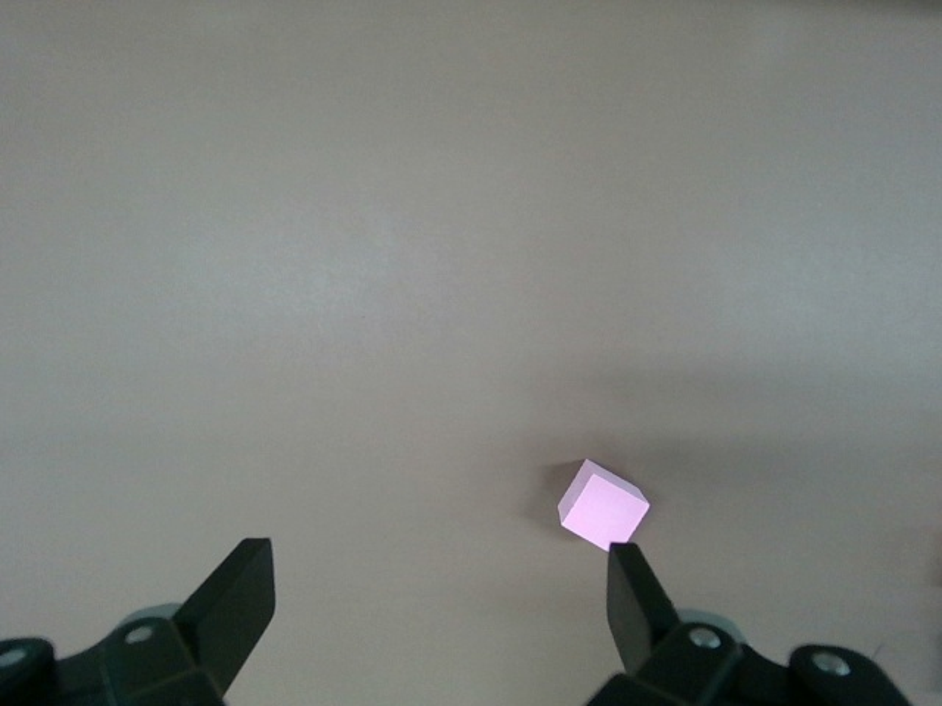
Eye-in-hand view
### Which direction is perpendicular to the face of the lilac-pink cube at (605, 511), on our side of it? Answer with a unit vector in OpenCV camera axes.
x=-0.05, y=0.05, z=-1.00

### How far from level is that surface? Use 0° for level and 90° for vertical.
1 deg.

